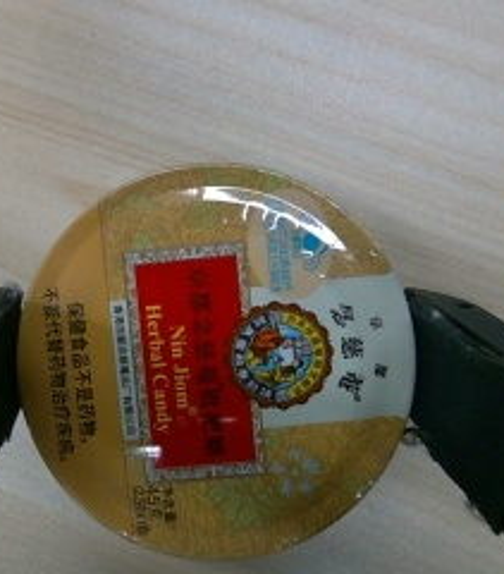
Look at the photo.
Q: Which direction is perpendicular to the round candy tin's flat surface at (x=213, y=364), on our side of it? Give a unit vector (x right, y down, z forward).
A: (0.13, 0.02, -0.99)
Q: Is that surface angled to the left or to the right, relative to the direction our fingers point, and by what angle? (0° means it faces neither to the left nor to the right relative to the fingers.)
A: 3 degrees to the left
